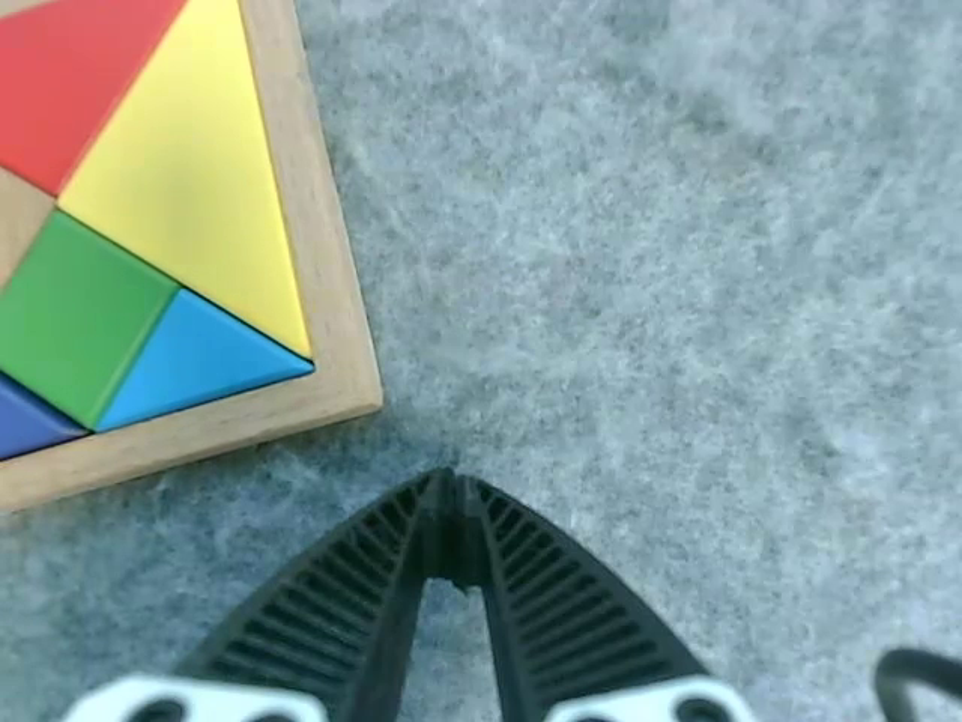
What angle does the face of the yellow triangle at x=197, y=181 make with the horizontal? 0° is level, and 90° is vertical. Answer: 1°.
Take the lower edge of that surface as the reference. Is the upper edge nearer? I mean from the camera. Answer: Nope.
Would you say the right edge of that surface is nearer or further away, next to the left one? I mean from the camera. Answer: Nearer.
